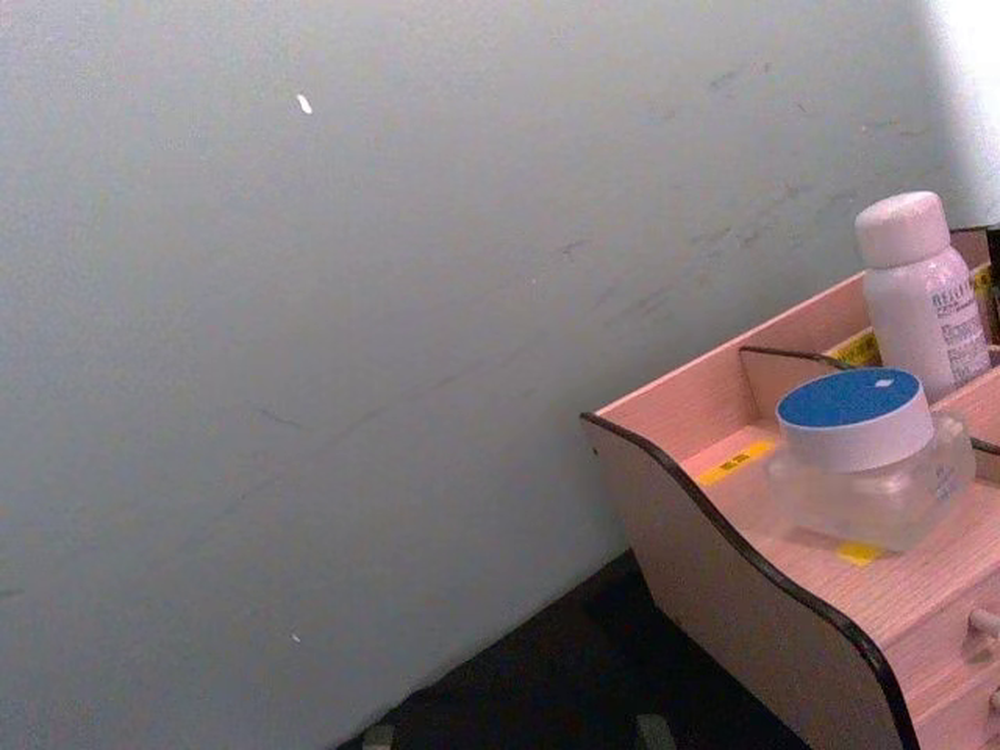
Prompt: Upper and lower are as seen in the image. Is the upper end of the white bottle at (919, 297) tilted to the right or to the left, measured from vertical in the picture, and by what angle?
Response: 17° left.

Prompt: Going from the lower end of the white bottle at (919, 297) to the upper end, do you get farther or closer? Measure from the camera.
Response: Closer.

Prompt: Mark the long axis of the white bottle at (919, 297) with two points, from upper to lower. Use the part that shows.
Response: (889, 198) and (950, 398)

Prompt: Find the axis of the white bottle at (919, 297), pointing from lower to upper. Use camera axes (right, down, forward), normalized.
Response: (-0.37, -0.92, -0.13)

